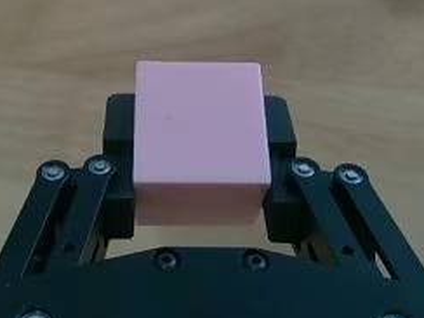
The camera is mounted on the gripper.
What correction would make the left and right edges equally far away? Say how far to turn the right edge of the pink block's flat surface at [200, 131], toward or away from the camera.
turn it toward the camera by 2 degrees
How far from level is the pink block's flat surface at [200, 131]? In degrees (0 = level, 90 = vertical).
11 degrees
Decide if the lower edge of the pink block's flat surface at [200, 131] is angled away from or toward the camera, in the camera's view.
toward
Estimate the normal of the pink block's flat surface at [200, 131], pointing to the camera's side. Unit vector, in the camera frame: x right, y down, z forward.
[0.04, -0.52, -0.85]
